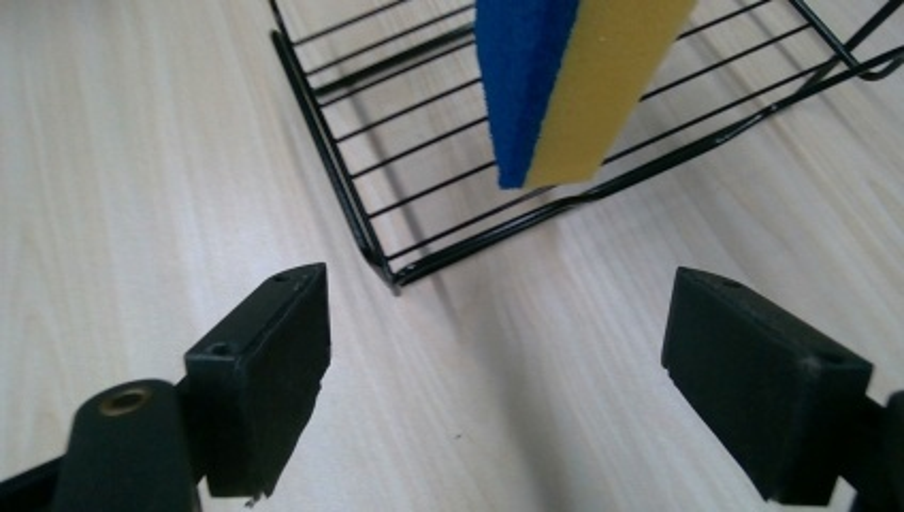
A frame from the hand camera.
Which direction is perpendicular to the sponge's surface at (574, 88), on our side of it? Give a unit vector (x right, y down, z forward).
(0.11, 0.94, -0.33)
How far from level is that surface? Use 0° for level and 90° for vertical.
89 degrees
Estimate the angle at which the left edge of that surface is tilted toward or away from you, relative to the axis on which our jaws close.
6 degrees toward
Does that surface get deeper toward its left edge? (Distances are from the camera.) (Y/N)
N
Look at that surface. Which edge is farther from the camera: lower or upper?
lower
